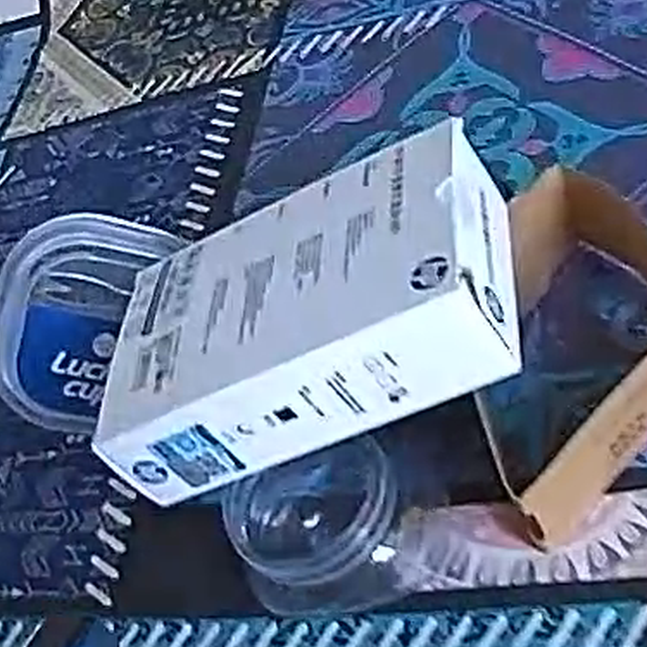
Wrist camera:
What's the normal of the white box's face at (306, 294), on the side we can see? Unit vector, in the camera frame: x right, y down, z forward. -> x=-0.55, y=-0.61, z=-0.57
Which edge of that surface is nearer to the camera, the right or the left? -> The right edge
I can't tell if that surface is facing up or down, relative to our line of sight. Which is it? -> Up
